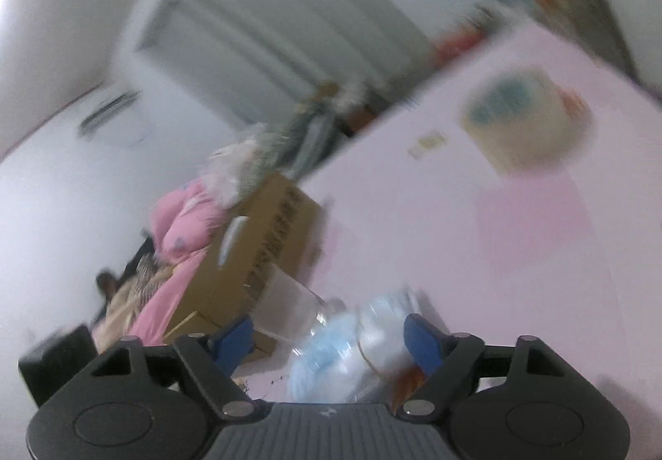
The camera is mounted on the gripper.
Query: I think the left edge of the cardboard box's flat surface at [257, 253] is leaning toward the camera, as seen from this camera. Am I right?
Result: Yes
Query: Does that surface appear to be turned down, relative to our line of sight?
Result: No
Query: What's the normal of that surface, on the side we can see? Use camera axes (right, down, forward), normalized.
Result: [0.71, -0.40, -0.58]
